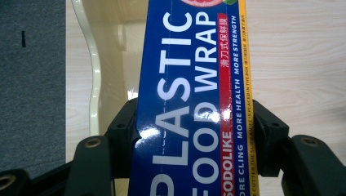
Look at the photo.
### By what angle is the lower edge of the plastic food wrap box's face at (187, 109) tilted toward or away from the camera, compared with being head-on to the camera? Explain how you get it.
Normal (right, down, forward): [0.01, -0.27, -0.96]
Result: Toward by 12°

